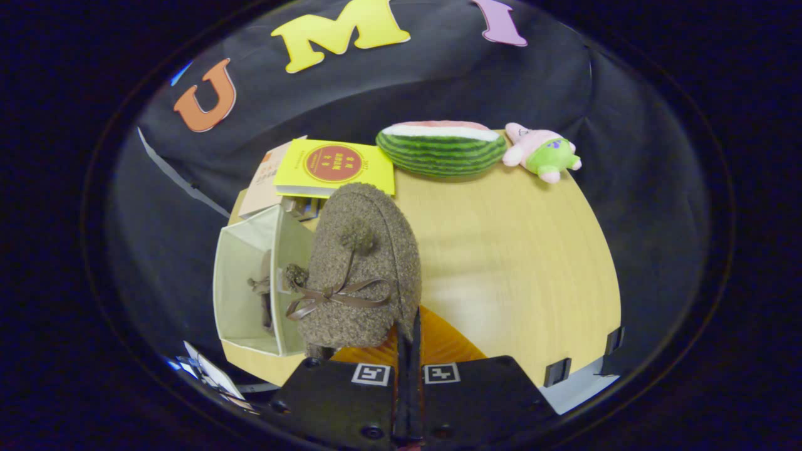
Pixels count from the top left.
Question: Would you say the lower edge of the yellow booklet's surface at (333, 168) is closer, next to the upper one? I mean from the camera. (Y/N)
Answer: Y

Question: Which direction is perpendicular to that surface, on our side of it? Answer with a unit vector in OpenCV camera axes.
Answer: [0.34, -0.45, -0.83]

